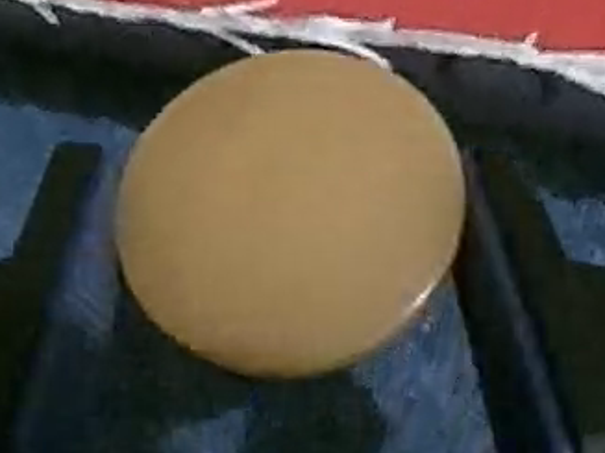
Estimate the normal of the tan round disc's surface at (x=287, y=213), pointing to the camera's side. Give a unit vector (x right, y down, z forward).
[-0.17, -0.35, -0.92]
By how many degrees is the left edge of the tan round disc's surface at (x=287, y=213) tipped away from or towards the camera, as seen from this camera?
11 degrees away
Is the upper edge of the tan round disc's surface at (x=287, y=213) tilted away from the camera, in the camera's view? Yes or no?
Yes
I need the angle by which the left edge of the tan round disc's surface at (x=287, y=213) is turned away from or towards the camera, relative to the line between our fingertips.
11 degrees away
